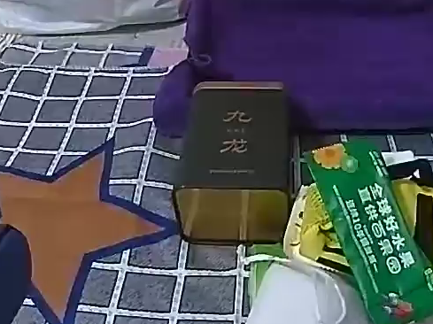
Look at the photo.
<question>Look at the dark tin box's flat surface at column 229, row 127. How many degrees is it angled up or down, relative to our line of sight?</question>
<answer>up by 49°</answer>
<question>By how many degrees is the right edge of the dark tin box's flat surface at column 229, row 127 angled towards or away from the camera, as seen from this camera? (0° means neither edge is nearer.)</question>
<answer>towards by 4°</answer>
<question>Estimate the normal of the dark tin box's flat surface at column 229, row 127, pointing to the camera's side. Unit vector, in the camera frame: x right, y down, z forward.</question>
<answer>x=-0.06, y=-0.71, z=-0.70</answer>
